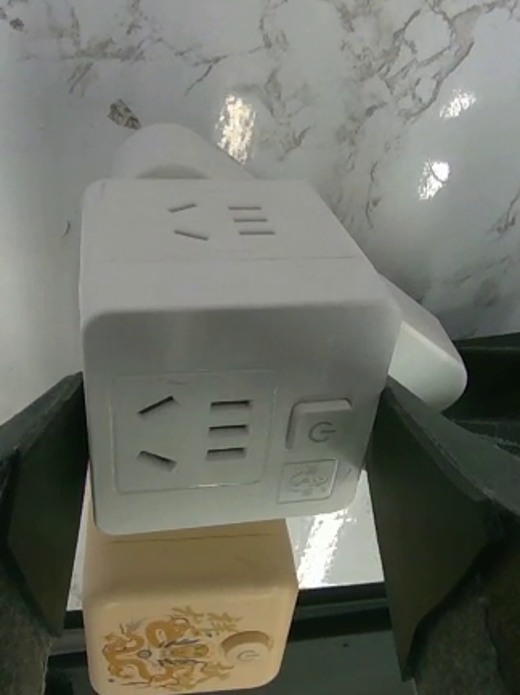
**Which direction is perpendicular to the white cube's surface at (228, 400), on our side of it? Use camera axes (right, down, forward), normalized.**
(0.21, 0.57, -0.79)

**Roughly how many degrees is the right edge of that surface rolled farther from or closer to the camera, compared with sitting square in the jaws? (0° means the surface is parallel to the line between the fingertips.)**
farther by 10 degrees

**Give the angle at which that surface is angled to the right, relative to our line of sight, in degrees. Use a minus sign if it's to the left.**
13

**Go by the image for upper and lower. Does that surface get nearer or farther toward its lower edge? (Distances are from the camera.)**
farther

